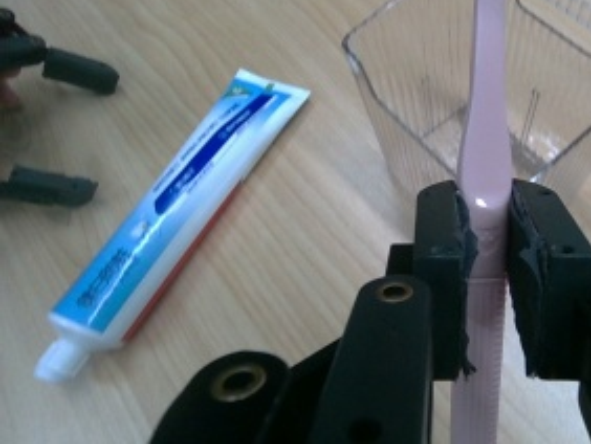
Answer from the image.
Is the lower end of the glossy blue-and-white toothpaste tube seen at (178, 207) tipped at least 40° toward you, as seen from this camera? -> No.
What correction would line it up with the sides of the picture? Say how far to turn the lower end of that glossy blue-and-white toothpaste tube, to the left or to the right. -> Turn it 38° to the right.
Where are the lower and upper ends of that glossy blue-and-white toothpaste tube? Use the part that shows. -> (43, 379) and (284, 72)
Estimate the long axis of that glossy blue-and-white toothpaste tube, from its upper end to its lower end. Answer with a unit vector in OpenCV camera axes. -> (-0.47, 0.82, -0.33)
